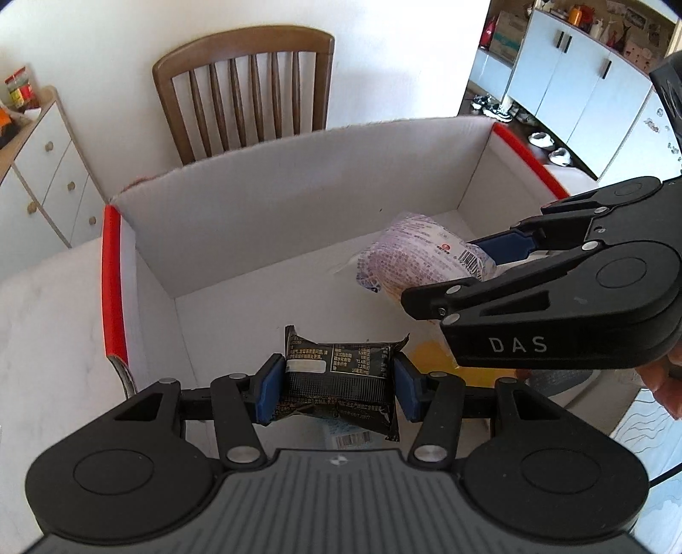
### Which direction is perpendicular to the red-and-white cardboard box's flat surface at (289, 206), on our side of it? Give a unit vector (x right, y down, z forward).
(0.41, 0.77, -0.49)

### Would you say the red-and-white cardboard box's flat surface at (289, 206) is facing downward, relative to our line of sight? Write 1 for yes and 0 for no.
1

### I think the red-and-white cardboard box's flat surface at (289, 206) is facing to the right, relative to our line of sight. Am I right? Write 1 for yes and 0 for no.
1

